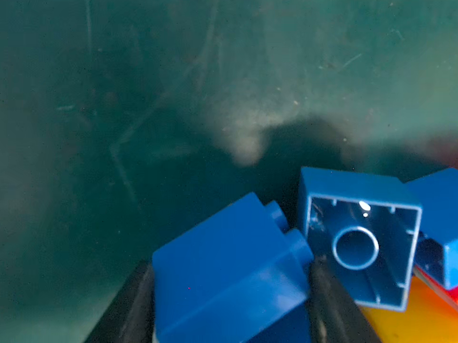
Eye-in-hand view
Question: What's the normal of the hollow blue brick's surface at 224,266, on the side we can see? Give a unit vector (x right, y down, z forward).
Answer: x=-0.34, y=-0.69, z=-0.64

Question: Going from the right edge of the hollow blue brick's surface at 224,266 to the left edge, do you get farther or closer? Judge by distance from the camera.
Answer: farther

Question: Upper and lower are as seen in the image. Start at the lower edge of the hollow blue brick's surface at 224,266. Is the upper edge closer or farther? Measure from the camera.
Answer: farther

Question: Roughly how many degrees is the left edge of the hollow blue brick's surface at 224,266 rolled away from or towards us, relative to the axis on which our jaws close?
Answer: 20 deg away from us

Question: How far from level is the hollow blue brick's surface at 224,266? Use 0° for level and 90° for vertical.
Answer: 79 deg

